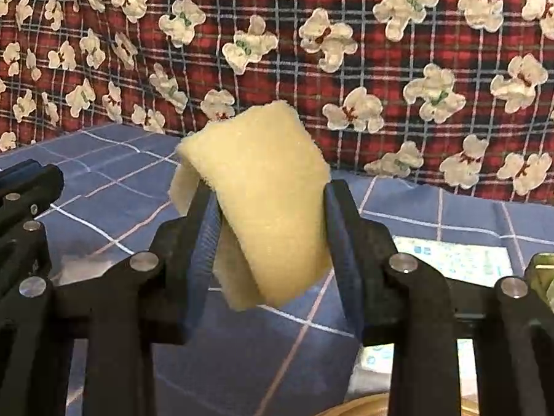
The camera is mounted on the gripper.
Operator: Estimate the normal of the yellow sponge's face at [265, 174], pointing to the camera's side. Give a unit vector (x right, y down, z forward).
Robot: x=0.28, y=-0.23, z=-0.93
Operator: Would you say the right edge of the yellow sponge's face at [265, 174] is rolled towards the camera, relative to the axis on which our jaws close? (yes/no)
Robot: no
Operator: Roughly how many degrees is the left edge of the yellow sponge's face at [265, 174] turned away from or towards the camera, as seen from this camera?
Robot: towards by 15°
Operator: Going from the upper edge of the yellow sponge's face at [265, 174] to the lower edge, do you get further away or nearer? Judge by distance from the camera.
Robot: nearer
